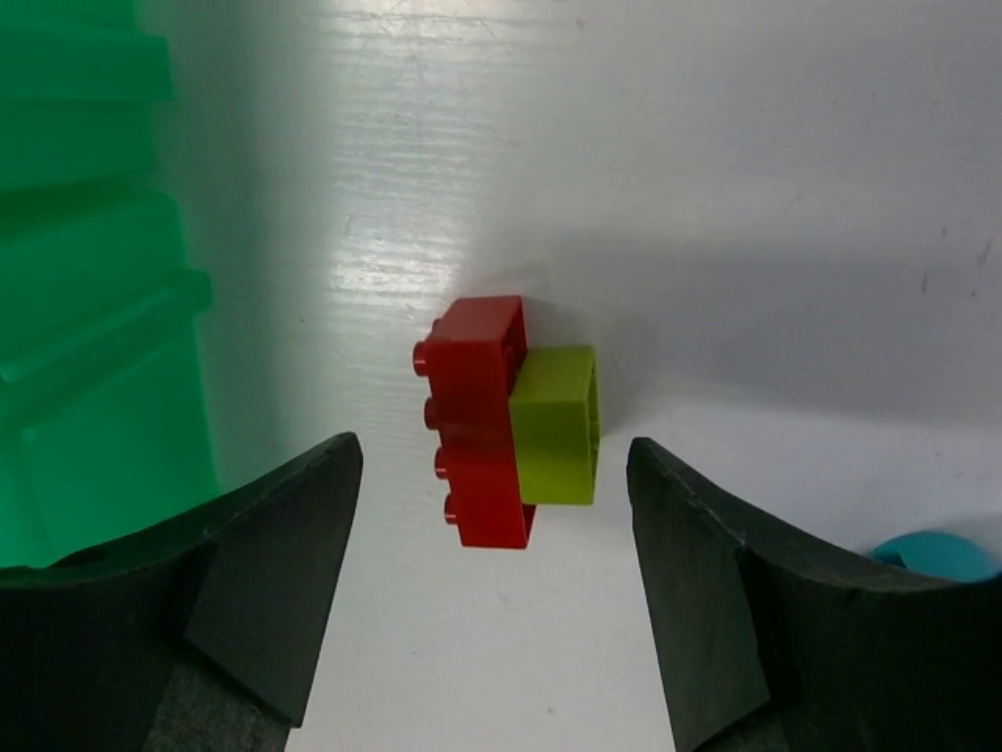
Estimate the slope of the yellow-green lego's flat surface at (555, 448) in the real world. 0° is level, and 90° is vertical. 2 degrees.
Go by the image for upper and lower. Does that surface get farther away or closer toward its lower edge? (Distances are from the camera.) Farther away.
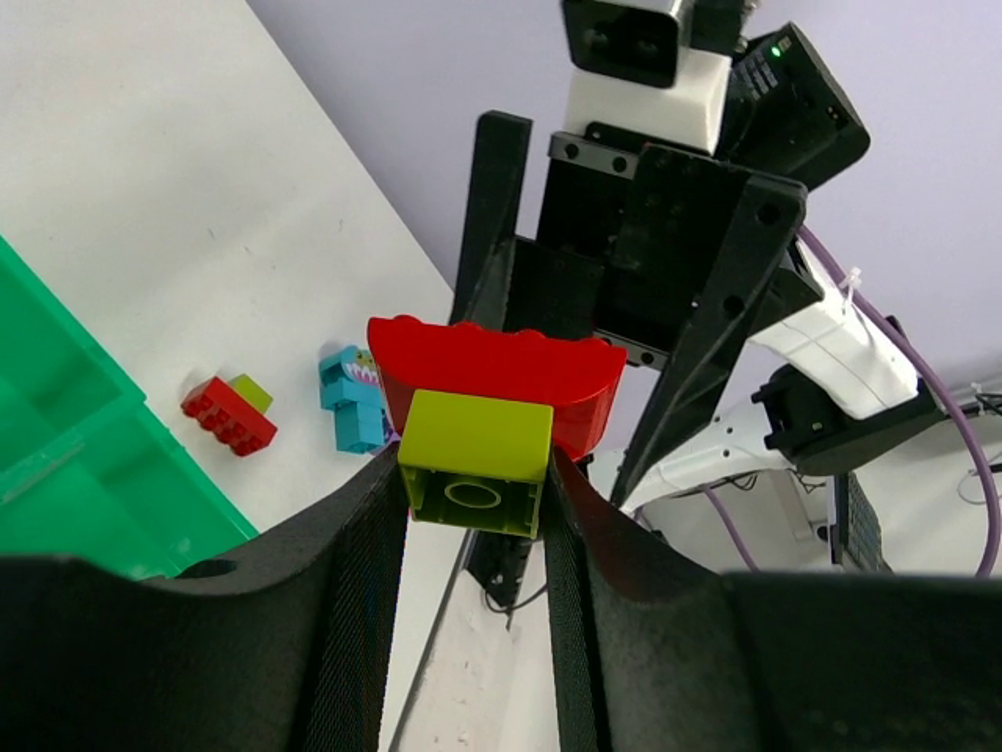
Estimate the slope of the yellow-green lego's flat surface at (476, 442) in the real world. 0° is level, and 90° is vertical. 54 degrees.
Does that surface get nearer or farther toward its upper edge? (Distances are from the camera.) Farther.
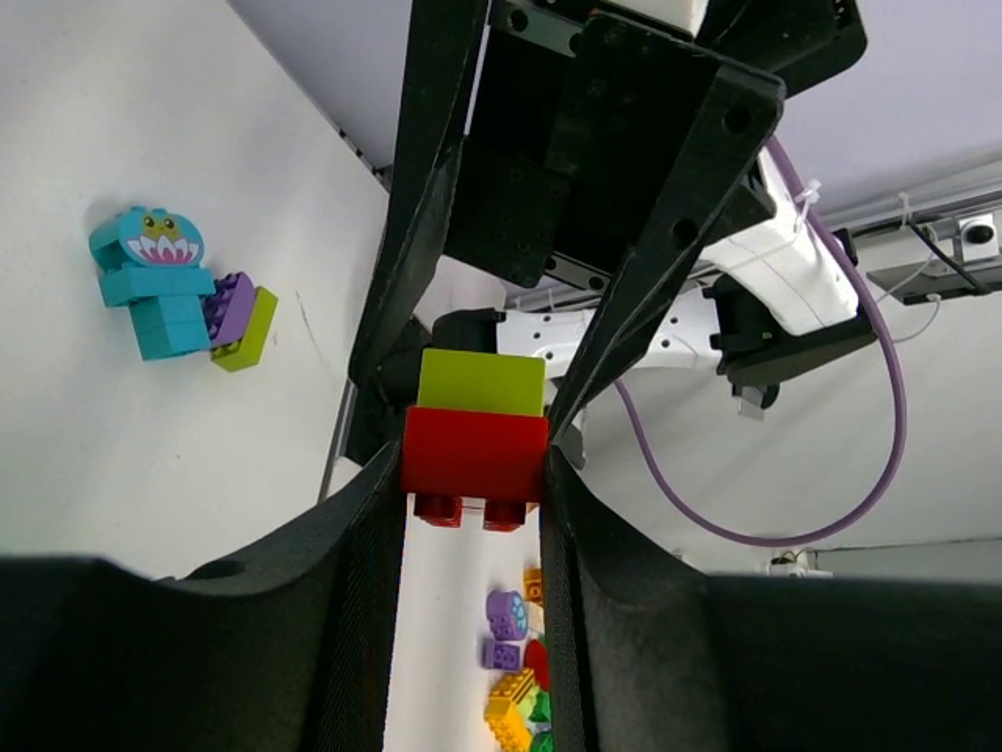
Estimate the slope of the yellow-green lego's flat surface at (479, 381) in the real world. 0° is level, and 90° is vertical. 61 degrees.
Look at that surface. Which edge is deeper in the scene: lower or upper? Upper.
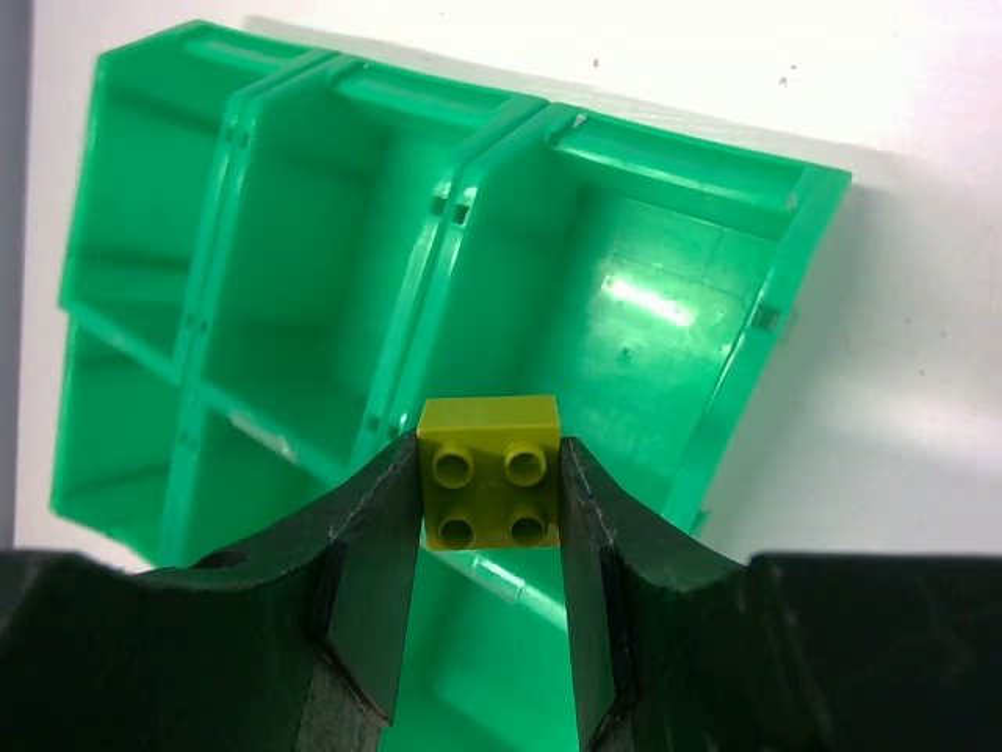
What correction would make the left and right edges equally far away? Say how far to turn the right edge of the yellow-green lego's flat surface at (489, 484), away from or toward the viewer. Turn it 3 degrees away from the viewer.
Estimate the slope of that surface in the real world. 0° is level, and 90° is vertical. 29 degrees.
